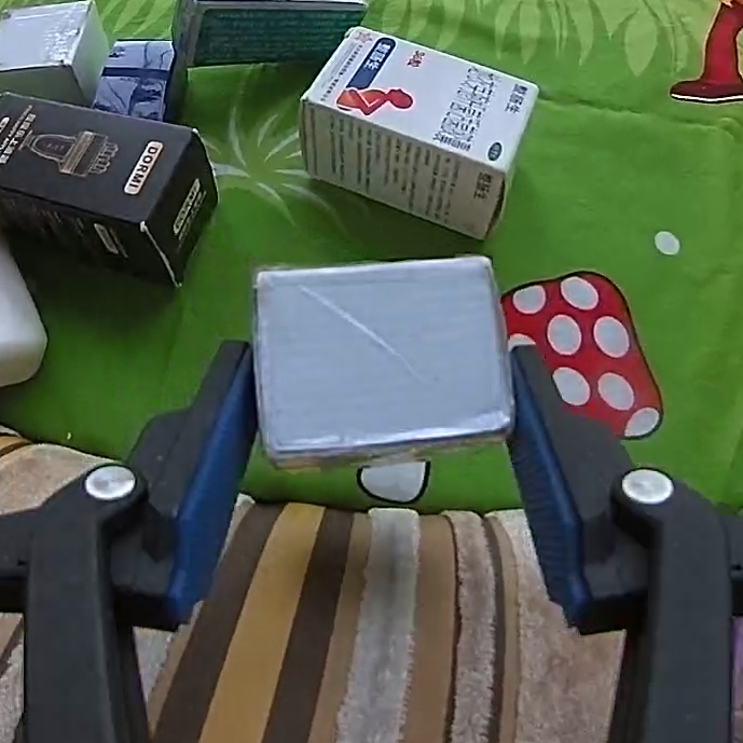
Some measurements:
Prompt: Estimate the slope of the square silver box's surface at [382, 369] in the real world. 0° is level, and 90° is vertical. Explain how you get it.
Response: Normal (right, down, forward): [0.00, -0.21, -0.98]
Up: [0.00, -0.35, -0.94]
Result: 9°

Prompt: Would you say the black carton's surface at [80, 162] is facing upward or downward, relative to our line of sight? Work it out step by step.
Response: Normal (right, down, forward): [-0.01, -0.33, -0.94]
Result: Up

